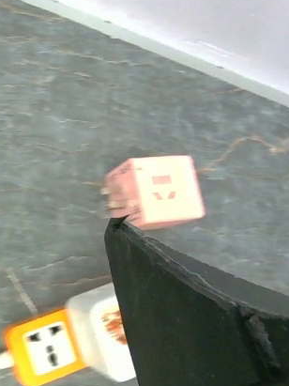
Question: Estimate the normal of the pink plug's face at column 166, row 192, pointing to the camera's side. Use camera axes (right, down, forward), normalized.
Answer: (0.47, -0.24, -0.85)

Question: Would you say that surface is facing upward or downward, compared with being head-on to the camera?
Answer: Up.

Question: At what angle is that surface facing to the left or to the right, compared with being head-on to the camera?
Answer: Right by 32°.

